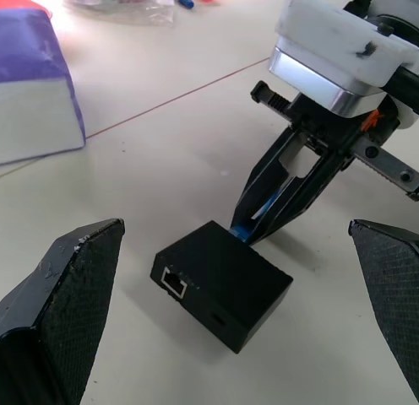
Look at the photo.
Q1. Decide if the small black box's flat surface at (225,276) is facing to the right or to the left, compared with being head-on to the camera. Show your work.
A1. Normal (right, down, forward): [0.12, -0.68, -0.73]
Result: Right.

